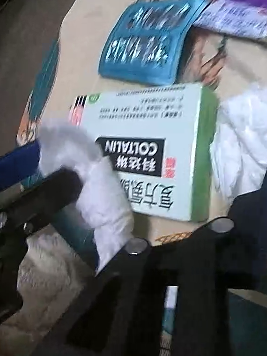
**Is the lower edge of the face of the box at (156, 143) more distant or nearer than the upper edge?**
nearer

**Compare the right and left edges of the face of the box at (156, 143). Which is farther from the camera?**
left

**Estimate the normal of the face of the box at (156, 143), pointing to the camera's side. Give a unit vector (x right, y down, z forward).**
(-0.70, -0.12, -0.70)

